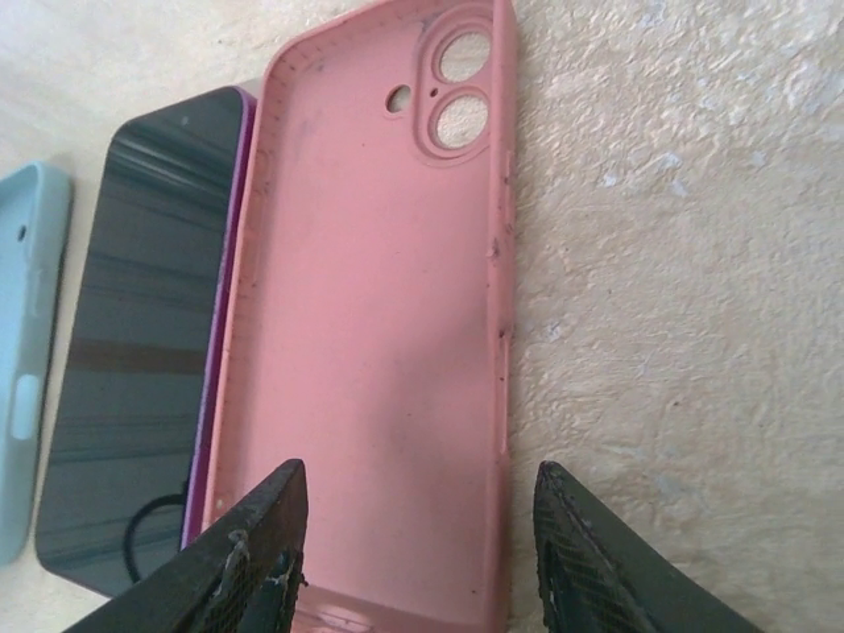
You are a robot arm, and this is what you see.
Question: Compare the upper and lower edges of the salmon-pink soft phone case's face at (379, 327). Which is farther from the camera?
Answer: Upper.

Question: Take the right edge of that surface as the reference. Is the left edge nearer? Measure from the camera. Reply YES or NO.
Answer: NO

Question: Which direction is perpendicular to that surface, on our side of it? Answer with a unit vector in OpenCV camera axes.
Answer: x=-0.46, y=-0.20, z=-0.86

